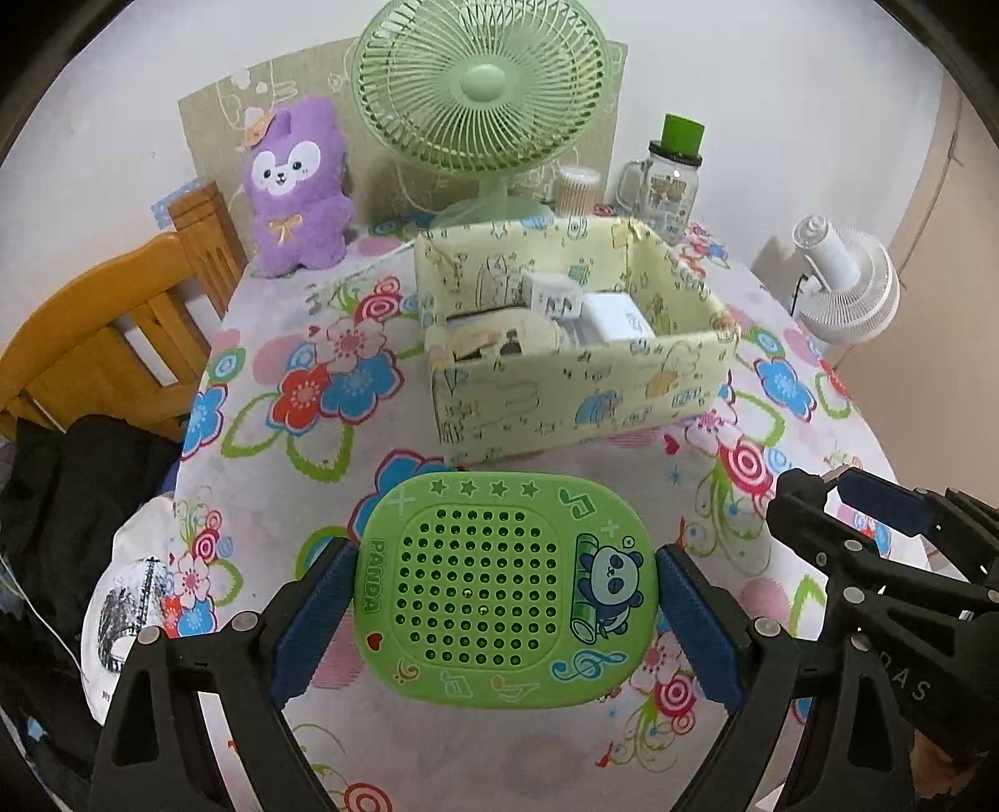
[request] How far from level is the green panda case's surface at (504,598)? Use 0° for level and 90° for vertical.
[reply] 4°
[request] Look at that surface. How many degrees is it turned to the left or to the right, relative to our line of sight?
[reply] 1° to the left
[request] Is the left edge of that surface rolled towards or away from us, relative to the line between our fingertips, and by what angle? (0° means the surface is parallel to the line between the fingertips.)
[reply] 1° away from us
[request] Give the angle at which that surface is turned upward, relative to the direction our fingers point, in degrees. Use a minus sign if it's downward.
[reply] 44
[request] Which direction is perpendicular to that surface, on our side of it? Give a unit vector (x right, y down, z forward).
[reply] x=-0.02, y=-0.55, z=-0.83
